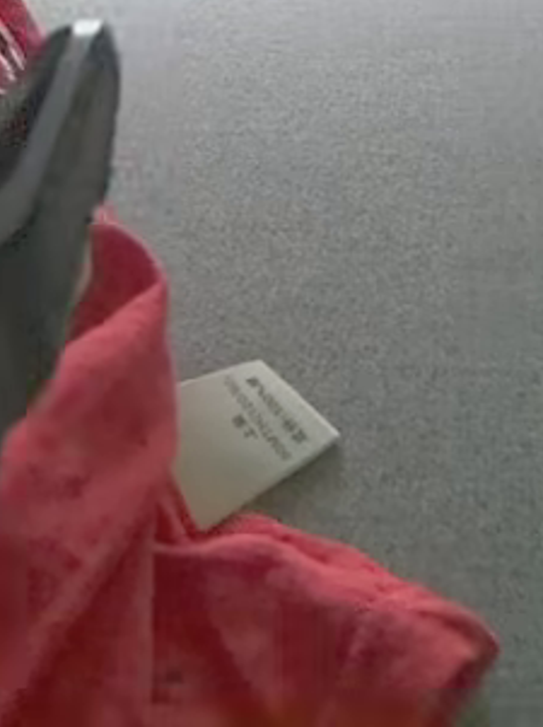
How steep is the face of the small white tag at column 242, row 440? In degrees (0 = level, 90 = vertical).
3°.
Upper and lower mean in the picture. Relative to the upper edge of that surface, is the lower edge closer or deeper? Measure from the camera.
Closer.
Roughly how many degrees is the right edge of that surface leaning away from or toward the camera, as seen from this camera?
Toward by 7°.
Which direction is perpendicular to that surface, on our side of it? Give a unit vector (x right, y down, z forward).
x=-0.09, y=-0.69, z=-0.72
